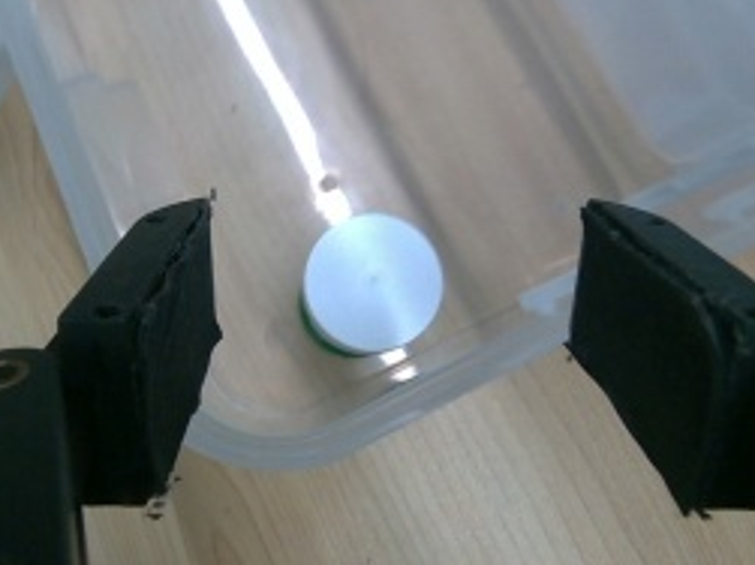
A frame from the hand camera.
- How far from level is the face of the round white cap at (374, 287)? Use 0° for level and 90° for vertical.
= 7°
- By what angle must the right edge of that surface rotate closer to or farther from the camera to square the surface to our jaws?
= Turn it farther from the camera by 2°
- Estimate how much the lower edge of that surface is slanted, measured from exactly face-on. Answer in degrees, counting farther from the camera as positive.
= -8
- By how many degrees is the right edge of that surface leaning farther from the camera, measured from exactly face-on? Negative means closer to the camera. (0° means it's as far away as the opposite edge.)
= 1
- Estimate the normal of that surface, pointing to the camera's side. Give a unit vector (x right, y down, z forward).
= [0.03, -0.14, -0.99]
